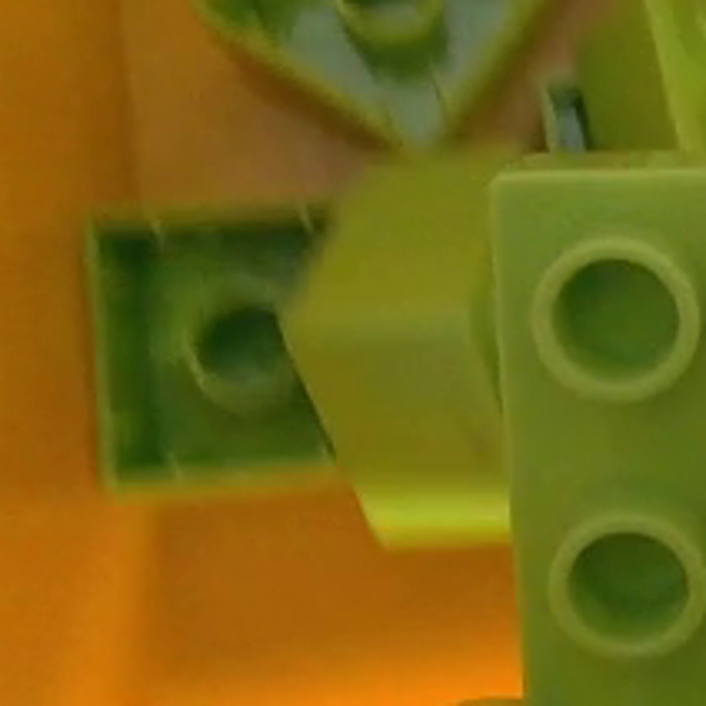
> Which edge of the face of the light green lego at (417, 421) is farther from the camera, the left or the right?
Left
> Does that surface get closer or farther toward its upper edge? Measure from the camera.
Closer
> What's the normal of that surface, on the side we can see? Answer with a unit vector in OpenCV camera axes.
x=-0.32, y=0.60, z=-0.73
